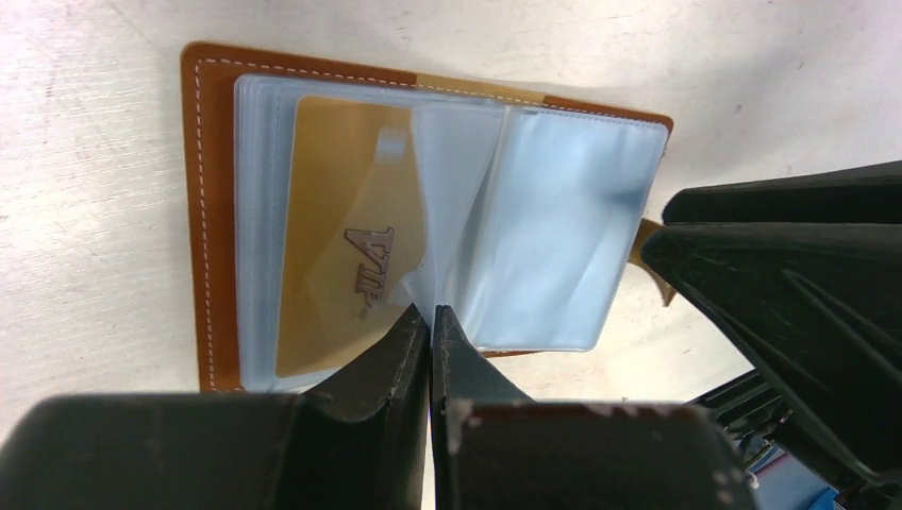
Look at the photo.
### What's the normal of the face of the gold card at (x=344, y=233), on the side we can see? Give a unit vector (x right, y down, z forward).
[0.35, 0.42, -0.83]

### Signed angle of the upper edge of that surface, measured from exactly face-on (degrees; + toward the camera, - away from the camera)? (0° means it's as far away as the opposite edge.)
23

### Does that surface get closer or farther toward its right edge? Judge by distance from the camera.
farther

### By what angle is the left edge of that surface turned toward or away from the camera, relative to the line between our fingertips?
21° toward the camera

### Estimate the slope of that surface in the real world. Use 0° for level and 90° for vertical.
6°

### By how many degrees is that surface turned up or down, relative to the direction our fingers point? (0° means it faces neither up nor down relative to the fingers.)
23° up

